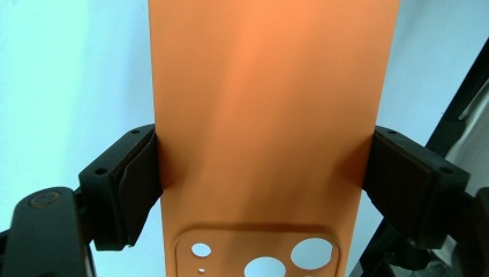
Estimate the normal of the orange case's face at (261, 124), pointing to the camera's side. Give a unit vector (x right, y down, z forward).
x=0.00, y=0.30, z=-0.95
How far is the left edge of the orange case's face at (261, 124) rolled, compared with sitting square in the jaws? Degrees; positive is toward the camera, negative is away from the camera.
0
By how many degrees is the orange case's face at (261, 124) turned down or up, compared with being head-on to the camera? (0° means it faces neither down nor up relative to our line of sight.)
down by 14 degrees
